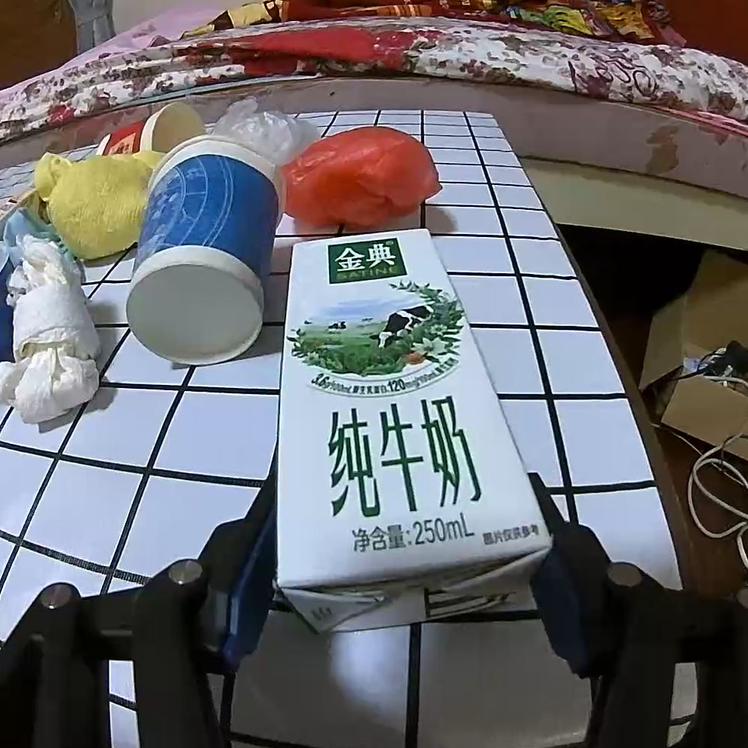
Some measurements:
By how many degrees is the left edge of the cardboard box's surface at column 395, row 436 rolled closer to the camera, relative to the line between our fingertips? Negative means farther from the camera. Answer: -1
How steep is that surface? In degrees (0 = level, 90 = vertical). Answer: 1 deg
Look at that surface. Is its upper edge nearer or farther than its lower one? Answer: farther
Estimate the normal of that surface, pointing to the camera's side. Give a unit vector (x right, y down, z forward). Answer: [-0.05, -0.72, -0.70]
